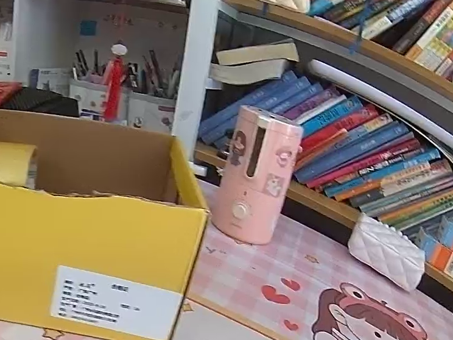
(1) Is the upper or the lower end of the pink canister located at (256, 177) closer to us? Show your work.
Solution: Ends: upper (272, 113); lower (237, 240)
Axis, lower to upper (right, down, forward): [0.27, -0.93, -0.24]
Result: Upper.
